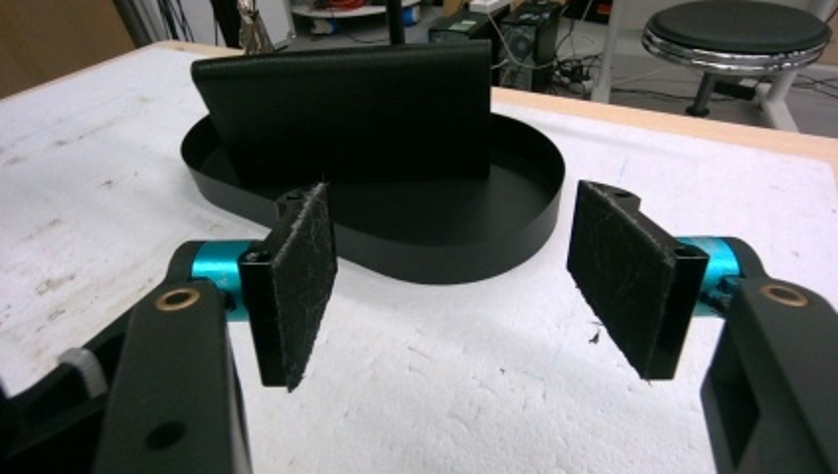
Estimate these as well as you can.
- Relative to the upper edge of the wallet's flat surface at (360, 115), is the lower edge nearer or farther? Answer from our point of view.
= Farther.
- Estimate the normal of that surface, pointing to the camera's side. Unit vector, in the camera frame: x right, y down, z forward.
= [-0.05, 0.69, -0.72]
